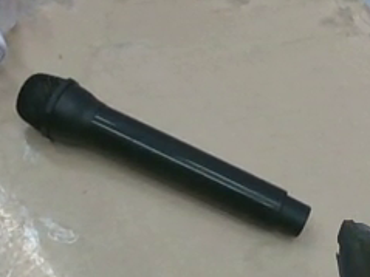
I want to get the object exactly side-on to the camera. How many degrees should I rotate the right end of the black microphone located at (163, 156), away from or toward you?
Turn it away from me by 7°.
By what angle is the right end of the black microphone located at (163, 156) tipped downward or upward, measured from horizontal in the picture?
Down by 25°.
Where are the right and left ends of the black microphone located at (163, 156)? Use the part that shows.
(305, 223) and (20, 89)
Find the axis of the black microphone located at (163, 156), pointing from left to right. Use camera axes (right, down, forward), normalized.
[0.90, 0.42, -0.10]
